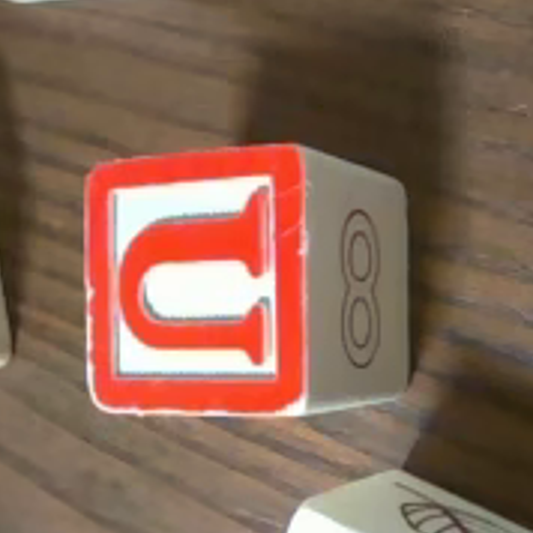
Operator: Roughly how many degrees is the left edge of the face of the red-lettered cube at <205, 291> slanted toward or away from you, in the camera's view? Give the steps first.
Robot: Normal (right, down, forward): x=-0.52, y=-0.05, z=-0.85
Result: away by 35°
